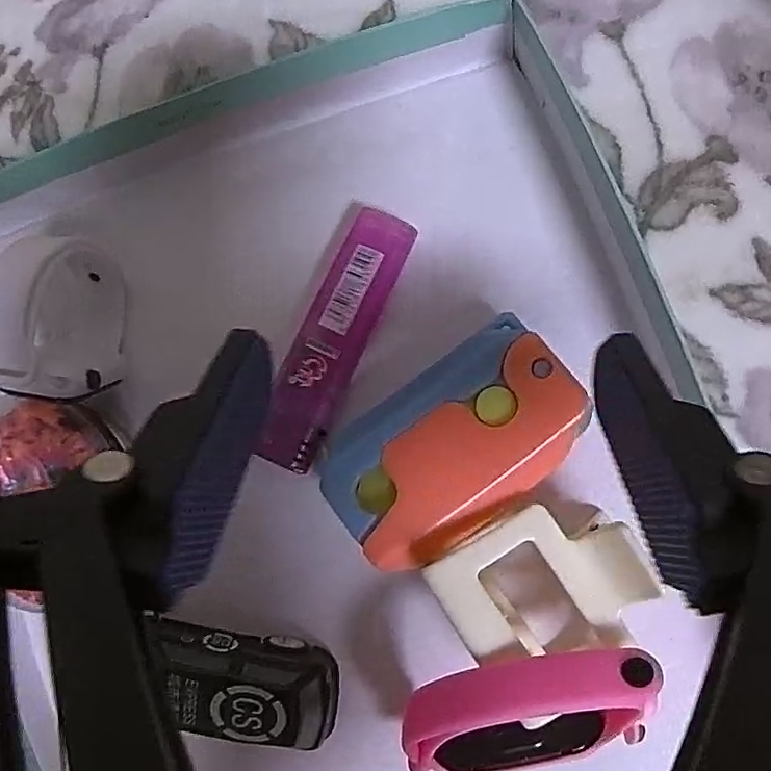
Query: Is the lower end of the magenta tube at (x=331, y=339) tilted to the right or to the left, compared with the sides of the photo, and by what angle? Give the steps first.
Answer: Ends: lower (x=281, y=467); upper (x=381, y=210)
Result: To the left by 21 degrees
